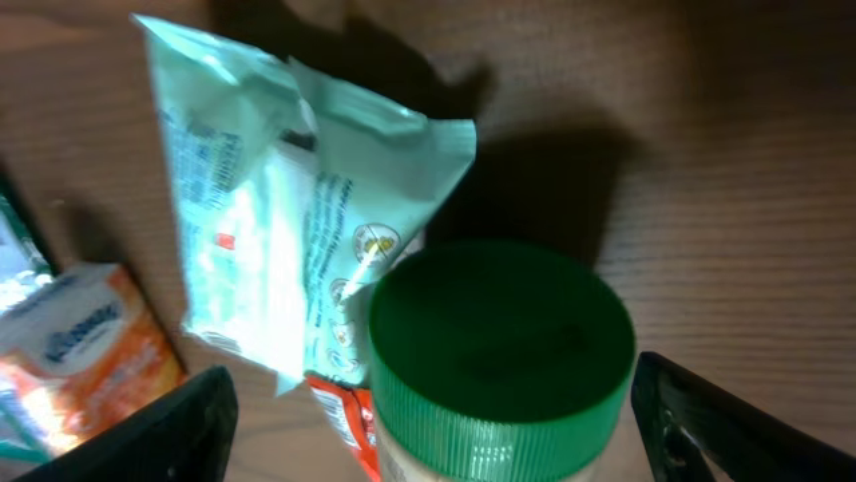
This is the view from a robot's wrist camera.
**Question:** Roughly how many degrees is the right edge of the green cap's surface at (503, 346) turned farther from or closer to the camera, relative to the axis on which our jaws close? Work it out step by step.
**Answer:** Normal (right, down, forward): (-0.01, -0.75, -0.66)
Line between the fingertips: (1.00, 0.01, 0.00)
Result: closer by 1°

